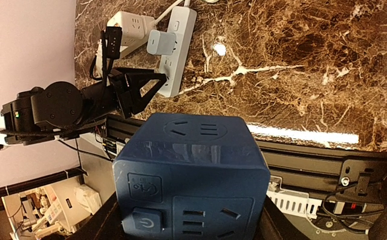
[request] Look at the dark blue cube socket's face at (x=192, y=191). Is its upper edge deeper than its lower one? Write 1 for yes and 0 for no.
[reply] 0
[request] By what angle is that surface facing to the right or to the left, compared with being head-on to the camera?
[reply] left by 4 degrees
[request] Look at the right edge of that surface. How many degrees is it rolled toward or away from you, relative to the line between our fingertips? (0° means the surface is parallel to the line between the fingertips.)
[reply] toward by 4 degrees
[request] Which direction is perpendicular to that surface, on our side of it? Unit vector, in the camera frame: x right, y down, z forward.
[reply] (-0.05, 0.29, -0.96)
